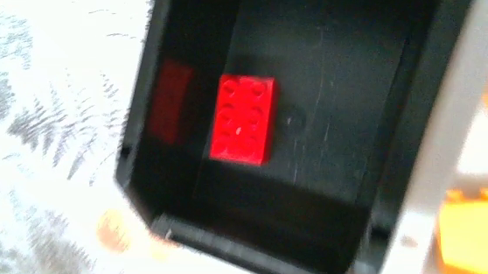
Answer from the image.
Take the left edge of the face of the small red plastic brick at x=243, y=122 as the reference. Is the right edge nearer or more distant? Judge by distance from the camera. Nearer.
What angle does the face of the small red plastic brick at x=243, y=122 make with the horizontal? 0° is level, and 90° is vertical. 4 deg.
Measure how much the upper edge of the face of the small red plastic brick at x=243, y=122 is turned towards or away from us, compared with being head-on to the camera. Away from us by 3 deg.
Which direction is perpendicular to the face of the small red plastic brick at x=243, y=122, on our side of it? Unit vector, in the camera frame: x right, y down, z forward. x=-0.23, y=-0.01, z=-0.97
